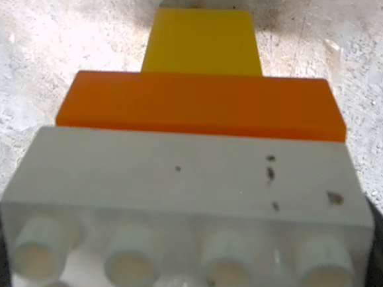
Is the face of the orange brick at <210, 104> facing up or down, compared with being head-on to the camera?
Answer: up
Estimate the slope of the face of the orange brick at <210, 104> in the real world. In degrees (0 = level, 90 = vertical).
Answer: 88°
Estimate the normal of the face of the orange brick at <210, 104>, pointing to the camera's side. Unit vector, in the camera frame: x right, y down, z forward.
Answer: (0.01, -0.75, -0.66)
